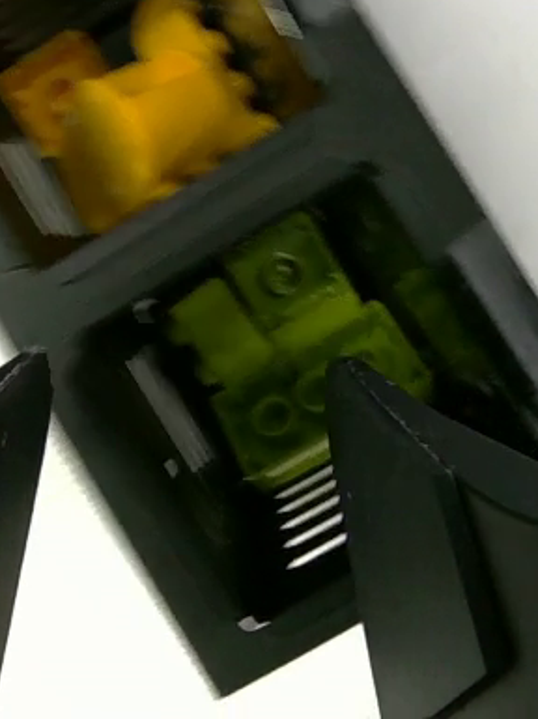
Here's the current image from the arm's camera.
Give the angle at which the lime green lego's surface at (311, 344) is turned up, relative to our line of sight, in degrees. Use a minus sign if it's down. -6
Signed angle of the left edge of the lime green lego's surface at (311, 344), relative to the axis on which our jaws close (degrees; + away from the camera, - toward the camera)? 18
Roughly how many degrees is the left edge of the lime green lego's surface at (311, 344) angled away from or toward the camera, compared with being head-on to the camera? away by 9°
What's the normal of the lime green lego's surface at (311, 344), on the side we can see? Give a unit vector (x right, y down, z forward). (-0.22, 0.12, -0.97)
